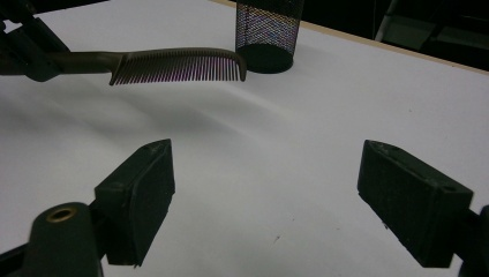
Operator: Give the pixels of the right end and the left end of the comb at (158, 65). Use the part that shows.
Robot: (246, 66) and (49, 64)
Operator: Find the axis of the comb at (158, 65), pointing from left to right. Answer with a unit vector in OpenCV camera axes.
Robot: (1.00, 0.01, 0.03)
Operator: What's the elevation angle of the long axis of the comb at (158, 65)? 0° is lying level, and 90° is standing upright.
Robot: 2 deg
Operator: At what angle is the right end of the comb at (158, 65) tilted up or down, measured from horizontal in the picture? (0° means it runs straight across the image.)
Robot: down by 1 deg
